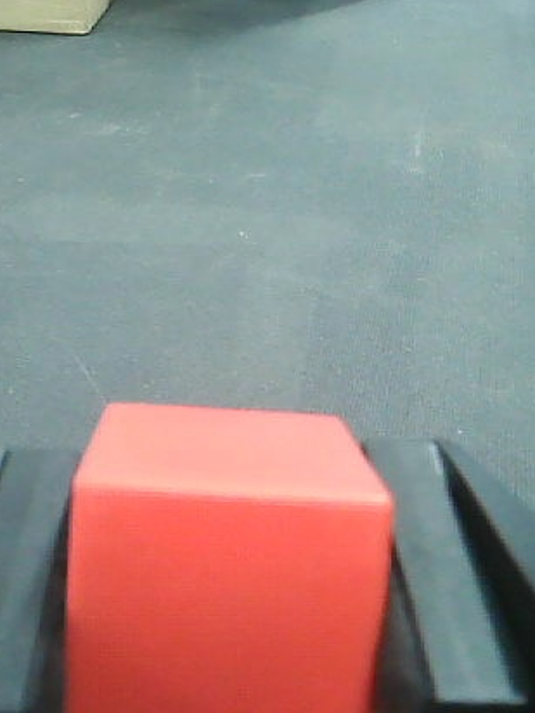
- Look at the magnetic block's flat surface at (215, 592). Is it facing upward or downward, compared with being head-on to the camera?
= downward
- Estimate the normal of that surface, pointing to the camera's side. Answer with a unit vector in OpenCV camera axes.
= (0.03, 0.29, -0.96)
